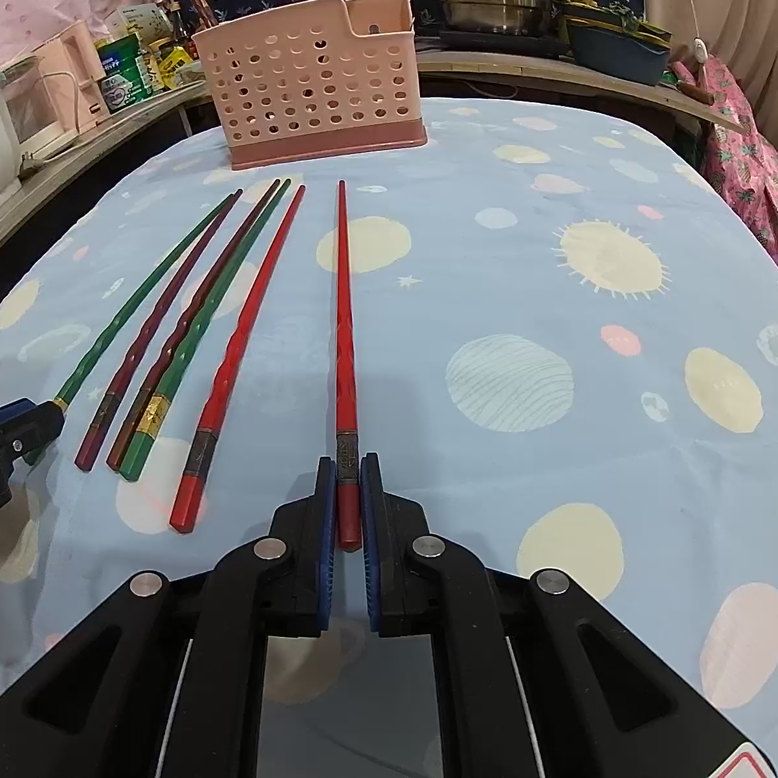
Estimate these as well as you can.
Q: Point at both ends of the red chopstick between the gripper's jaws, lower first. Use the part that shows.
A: [350, 553] and [341, 180]
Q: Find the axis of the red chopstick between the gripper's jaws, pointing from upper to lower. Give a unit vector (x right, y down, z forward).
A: x=0.09, y=0.79, z=-0.61
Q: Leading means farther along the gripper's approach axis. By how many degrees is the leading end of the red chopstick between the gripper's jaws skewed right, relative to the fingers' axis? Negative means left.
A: -2
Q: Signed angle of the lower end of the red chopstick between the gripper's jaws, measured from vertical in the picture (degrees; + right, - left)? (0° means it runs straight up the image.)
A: 1
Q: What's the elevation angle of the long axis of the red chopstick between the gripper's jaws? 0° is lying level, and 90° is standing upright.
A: 1 deg
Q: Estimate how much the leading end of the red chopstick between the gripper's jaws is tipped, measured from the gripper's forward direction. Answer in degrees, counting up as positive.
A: 35
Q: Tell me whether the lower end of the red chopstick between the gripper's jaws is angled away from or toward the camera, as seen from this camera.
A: Toward
